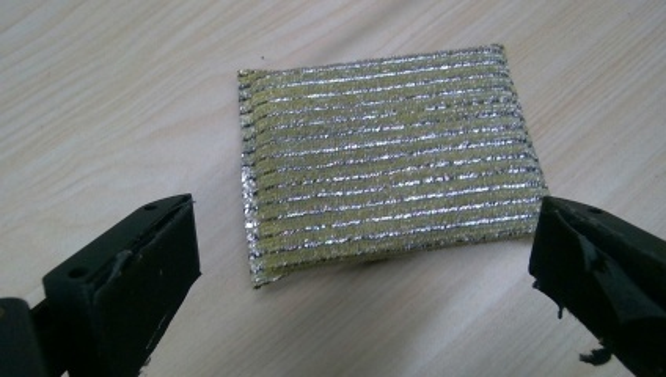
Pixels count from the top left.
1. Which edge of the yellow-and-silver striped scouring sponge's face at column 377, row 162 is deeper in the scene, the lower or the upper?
upper
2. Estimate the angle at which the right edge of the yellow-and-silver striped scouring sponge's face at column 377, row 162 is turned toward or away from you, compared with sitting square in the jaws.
away by 1 degree
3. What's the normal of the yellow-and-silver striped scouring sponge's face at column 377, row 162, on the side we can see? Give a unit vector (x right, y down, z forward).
x=0.01, y=-0.27, z=-0.96
